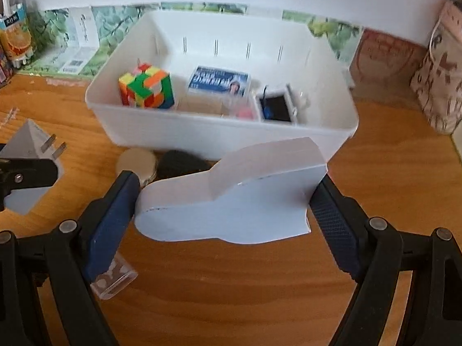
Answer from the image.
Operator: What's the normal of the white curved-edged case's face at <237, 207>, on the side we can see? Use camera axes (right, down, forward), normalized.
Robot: x=0.09, y=0.60, z=-0.79
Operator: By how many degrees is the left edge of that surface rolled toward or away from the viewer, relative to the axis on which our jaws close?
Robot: Toward by 4°
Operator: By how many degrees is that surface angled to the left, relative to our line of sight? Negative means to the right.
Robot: -9
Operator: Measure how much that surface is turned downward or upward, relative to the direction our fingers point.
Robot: Down by 7°
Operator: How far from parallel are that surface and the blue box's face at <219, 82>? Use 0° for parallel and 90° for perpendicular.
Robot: 66°
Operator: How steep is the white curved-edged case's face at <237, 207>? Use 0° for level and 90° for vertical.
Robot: 67°
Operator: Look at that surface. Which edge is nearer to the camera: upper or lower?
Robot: Upper
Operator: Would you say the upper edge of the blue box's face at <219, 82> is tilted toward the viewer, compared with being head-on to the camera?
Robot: No
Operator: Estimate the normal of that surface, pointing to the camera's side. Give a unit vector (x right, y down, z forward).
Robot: x=0.06, y=-0.48, z=-0.88
